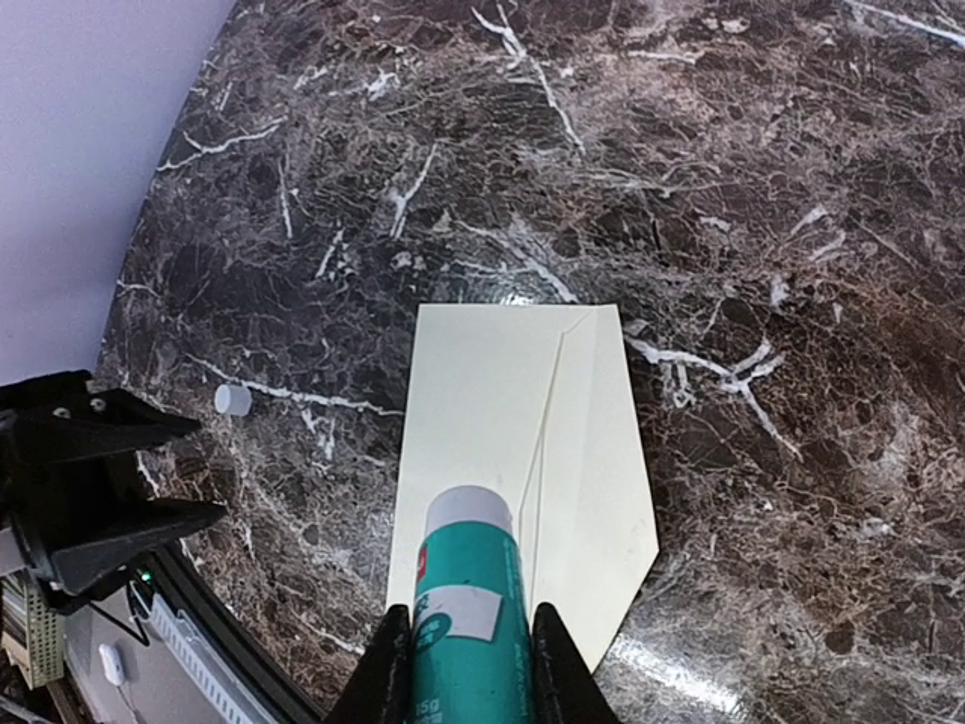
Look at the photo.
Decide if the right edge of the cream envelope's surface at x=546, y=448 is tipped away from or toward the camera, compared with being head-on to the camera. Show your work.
Normal (right, down, forward): (-0.47, -0.11, -0.87)
Result: Toward the camera.
